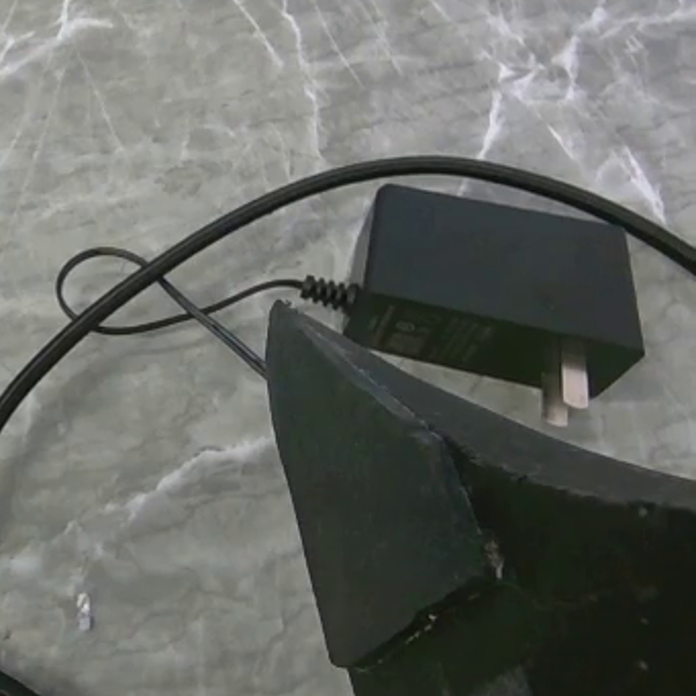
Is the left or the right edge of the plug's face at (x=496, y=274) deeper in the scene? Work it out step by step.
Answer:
Normal (right, down, forward): x=0.22, y=-0.47, z=-0.86
Result: the right edge
